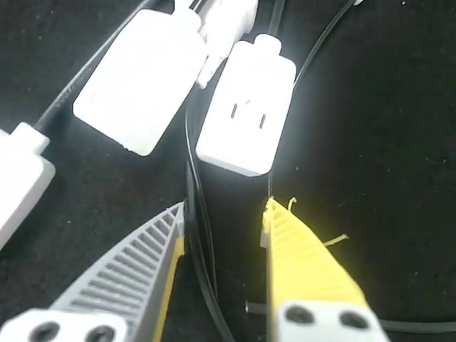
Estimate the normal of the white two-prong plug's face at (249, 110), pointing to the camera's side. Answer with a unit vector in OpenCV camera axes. [0.17, -0.10, -0.98]
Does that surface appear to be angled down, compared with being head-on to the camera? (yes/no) No
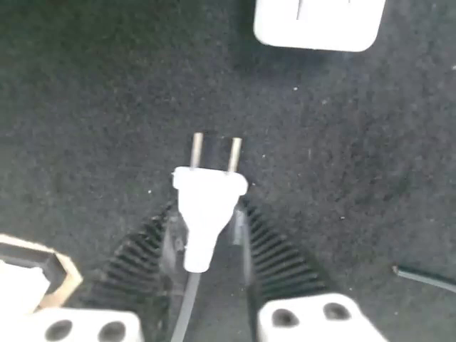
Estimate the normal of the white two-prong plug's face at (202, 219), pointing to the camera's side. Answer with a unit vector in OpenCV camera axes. [0.09, 0.30, -0.95]
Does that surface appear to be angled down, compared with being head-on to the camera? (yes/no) Yes
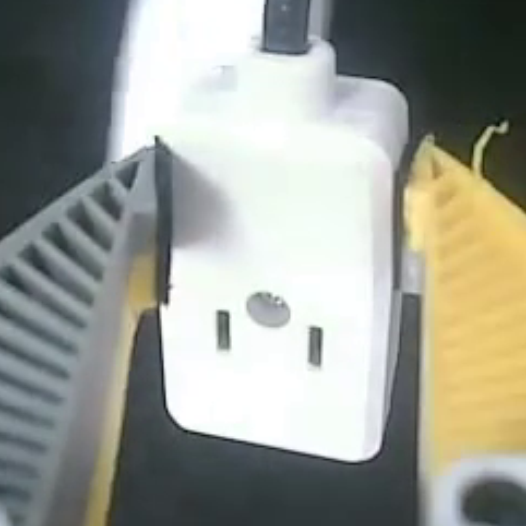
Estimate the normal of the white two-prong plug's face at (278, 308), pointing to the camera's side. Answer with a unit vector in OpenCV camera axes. [-0.24, 0.52, -0.82]
